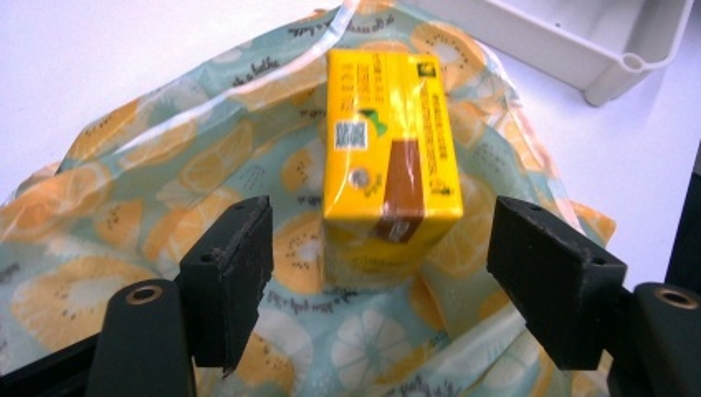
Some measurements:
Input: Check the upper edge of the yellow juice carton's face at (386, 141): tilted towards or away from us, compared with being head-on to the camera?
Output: Away.
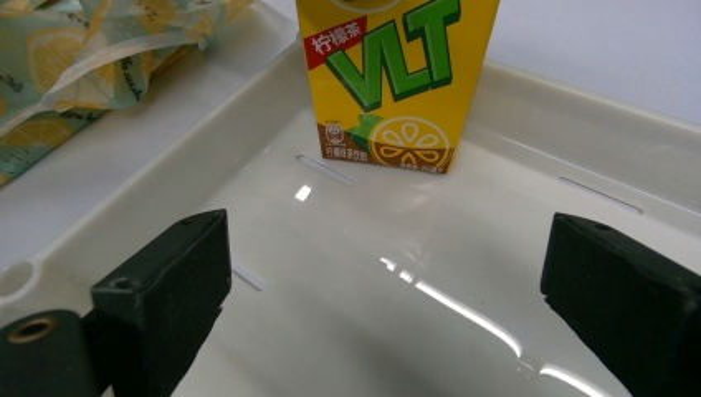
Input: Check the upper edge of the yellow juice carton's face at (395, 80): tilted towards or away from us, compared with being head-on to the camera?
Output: Towards.
